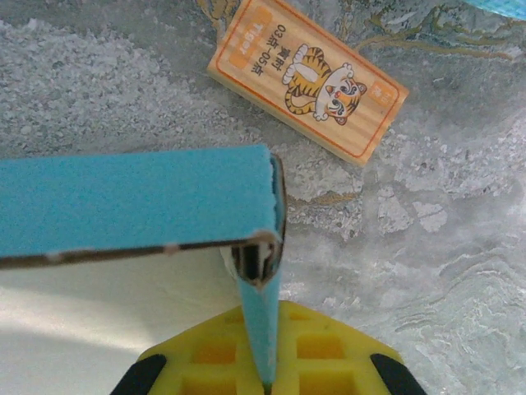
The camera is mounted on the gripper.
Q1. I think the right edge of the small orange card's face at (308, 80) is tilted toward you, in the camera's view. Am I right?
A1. nope

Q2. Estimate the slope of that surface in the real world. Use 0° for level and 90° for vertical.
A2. 1°

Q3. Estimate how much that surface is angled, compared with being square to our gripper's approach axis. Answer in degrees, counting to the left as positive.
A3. -6

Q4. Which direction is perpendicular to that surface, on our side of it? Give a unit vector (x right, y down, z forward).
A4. (0.10, 0.23, -0.97)

